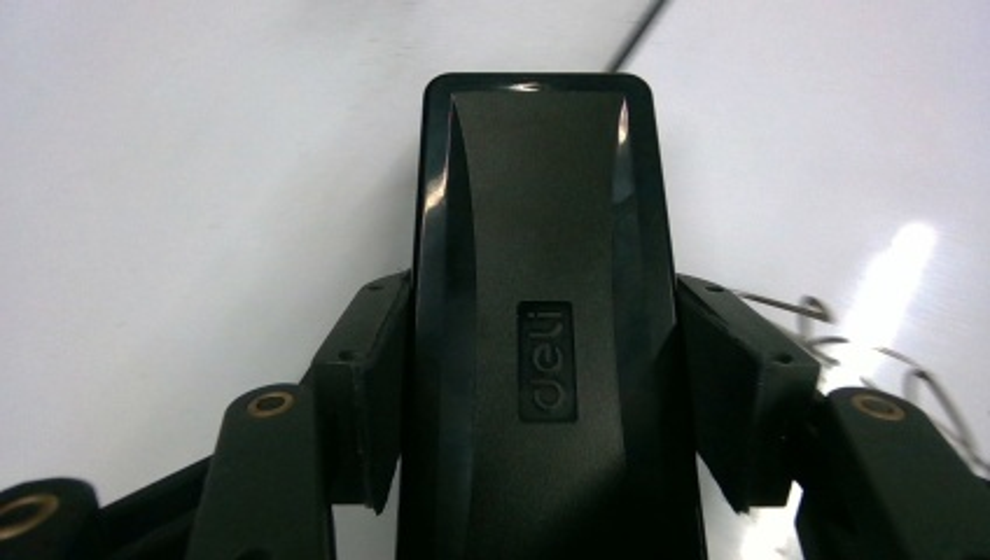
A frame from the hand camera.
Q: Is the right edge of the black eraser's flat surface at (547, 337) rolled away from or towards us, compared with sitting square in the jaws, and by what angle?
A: 0 deg
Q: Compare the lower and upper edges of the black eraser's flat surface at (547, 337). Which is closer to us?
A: lower
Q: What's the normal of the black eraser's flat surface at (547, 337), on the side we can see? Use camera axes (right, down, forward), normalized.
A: x=0.00, y=-0.34, z=-0.94
